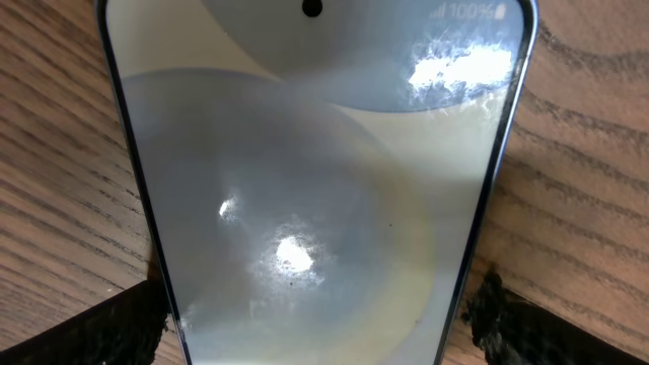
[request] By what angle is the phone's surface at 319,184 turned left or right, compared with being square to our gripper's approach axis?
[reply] 0°.
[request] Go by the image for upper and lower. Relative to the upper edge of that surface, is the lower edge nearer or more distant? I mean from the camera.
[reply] More distant.
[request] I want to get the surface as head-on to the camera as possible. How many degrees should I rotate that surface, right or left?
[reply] Turn it 1° right.
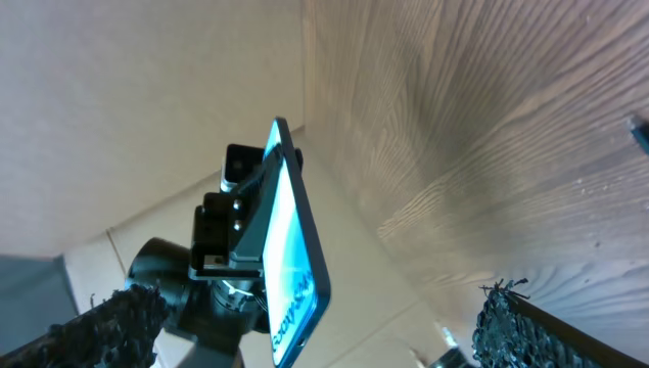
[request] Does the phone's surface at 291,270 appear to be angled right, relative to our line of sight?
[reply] Nope.
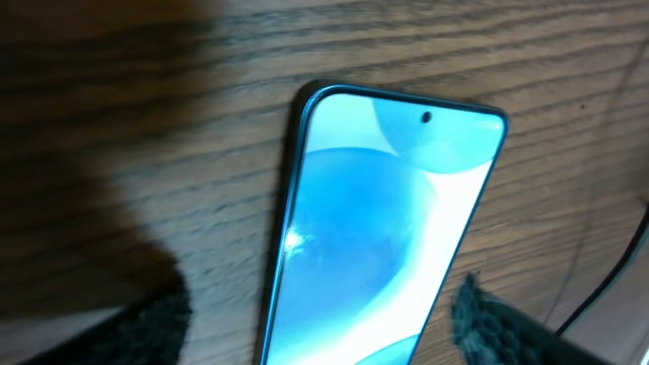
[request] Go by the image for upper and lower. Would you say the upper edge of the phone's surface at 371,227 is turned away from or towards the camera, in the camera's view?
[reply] Towards.
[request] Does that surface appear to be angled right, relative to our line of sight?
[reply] Yep.
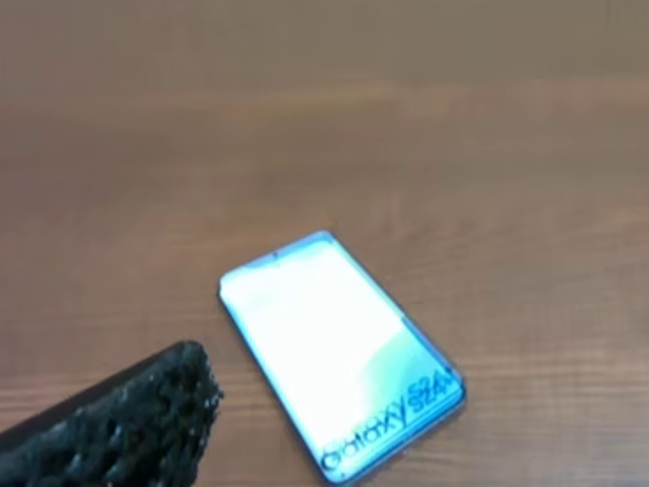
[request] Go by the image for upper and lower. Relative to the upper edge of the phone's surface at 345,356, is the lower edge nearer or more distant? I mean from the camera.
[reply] Nearer.
